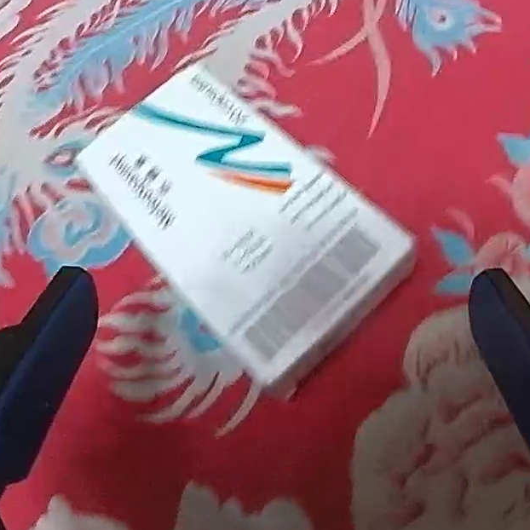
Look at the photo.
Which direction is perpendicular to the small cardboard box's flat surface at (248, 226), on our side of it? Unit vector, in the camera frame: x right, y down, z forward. (-0.20, -0.33, -0.92)
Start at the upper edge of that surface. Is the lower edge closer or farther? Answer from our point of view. Closer
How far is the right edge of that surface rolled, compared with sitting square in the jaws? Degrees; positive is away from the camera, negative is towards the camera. -10
